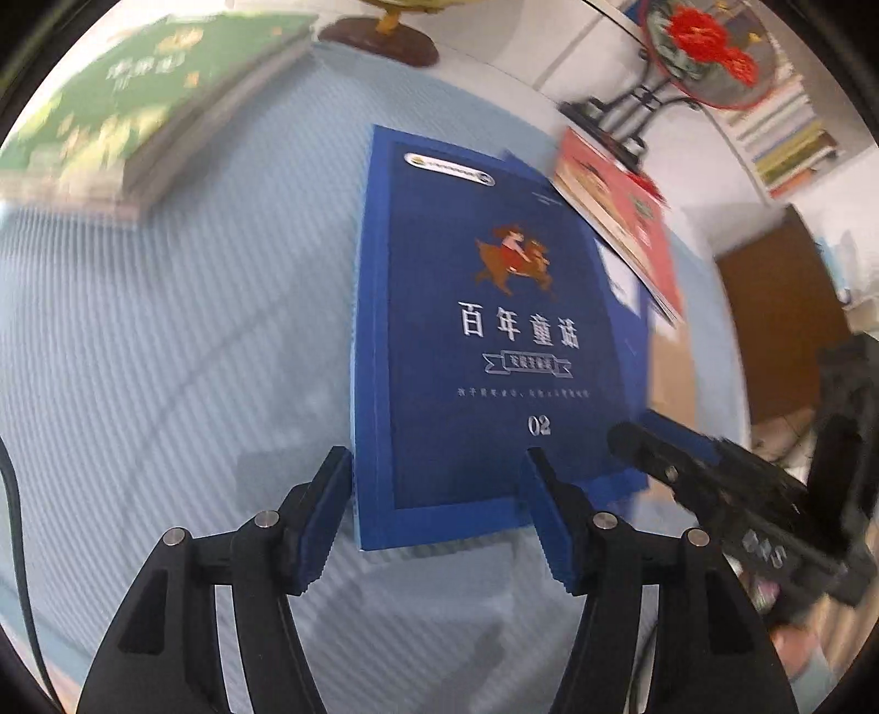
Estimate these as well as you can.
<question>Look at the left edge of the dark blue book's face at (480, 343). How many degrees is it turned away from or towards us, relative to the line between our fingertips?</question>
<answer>20 degrees towards</answer>
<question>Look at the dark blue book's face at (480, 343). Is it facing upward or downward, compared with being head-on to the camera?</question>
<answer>up</answer>
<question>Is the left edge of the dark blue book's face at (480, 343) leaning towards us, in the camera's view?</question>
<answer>yep</answer>
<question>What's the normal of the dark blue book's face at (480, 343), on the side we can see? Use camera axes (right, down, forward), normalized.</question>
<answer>x=0.37, y=-0.30, z=-0.88</answer>
